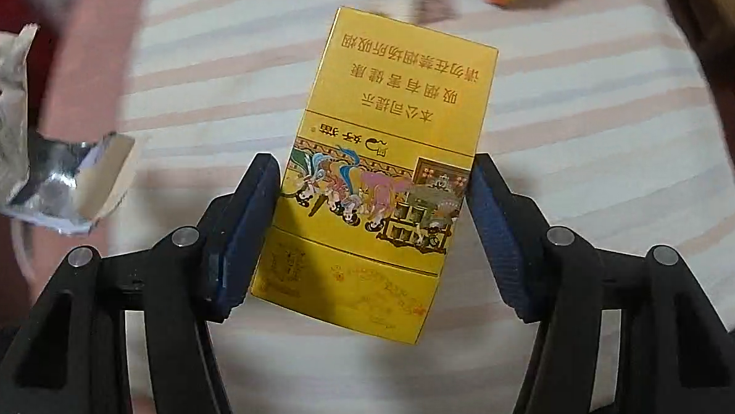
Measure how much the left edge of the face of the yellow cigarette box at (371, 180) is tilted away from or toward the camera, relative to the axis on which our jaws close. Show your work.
Normal (right, down, forward): x=-0.08, y=0.09, z=-0.99
Line between the fingertips: x=1.00, y=0.00, z=-0.01
Result: away by 4°

